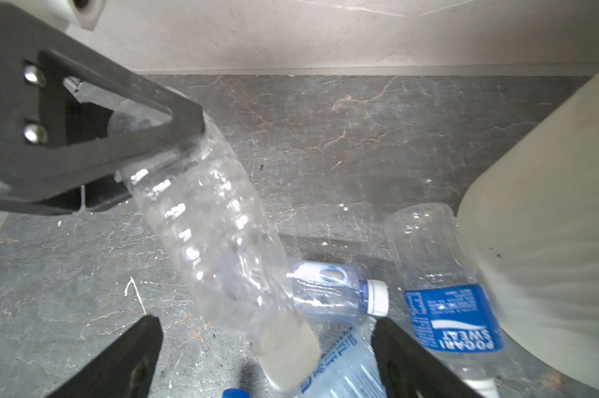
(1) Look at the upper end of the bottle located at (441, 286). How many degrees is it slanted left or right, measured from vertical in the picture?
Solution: left by 20°
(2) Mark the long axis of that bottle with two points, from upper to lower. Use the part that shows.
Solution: (412, 205) and (480, 396)
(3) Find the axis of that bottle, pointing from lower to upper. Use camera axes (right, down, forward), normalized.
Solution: x=-0.15, y=-0.92, z=0.37
